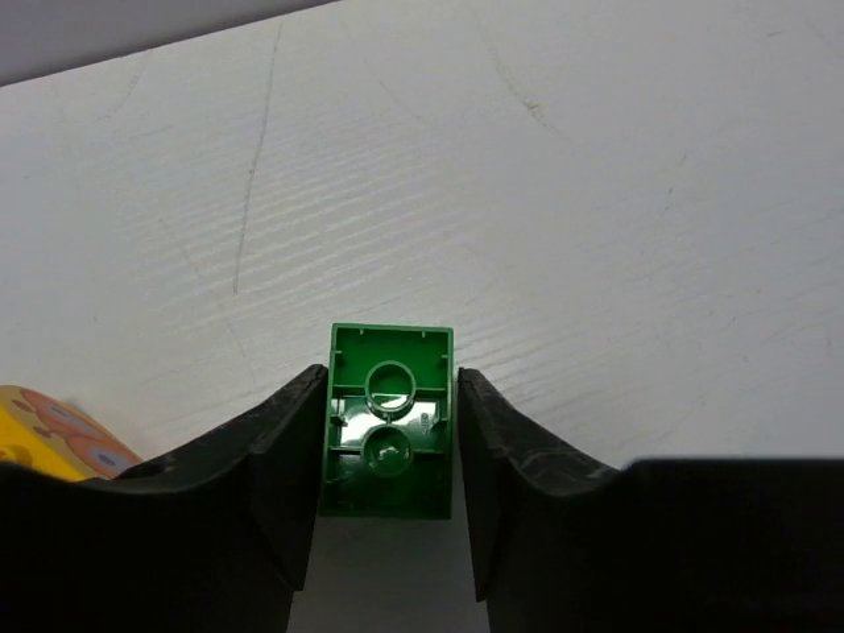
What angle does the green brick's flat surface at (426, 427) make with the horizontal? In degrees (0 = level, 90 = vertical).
1°
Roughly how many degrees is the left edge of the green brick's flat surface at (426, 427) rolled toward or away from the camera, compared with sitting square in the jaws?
toward by 4°
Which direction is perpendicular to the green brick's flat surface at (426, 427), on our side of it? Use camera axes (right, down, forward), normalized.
x=0.07, y=-0.27, z=-0.96
